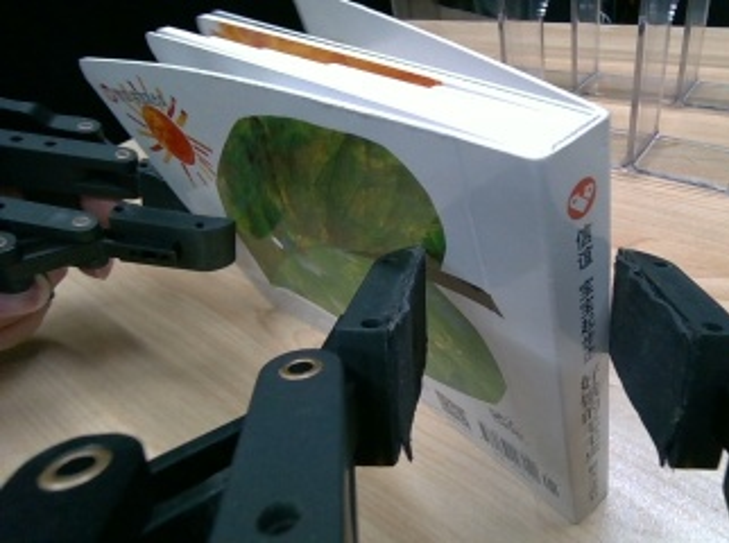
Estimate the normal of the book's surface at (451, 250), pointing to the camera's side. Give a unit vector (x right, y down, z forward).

x=-0.72, y=0.54, z=-0.43

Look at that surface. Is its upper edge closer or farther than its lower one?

closer

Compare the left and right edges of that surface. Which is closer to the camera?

right

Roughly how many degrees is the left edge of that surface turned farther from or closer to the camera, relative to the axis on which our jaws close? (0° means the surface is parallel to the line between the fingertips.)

farther by 37 degrees

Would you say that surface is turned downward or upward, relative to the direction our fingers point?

down

